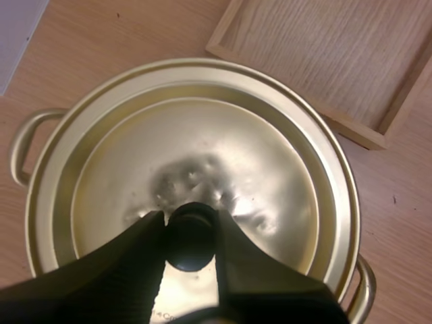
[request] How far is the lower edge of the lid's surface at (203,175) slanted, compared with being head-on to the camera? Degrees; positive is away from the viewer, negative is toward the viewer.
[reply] 5
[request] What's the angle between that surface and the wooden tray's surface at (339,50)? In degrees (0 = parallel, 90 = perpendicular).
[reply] 2 deg
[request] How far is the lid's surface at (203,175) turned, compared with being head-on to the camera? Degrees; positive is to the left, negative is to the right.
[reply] 3
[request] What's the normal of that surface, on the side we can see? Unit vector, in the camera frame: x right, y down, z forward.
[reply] [-0.01, 0.04, -1.00]
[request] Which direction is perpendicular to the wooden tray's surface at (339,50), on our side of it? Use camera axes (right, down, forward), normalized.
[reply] [-0.05, 0.04, -1.00]
